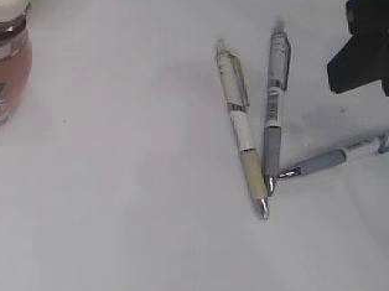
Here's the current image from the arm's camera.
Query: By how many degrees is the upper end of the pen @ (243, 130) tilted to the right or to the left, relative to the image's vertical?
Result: 13° to the left
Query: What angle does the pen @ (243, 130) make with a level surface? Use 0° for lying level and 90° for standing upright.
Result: 4°
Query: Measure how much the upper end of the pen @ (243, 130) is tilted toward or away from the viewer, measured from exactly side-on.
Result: 18° away from the viewer
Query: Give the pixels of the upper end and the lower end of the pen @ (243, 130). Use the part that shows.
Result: (223, 40) and (264, 220)
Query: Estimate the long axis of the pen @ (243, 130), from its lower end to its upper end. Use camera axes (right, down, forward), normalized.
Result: (-0.19, -0.94, 0.30)
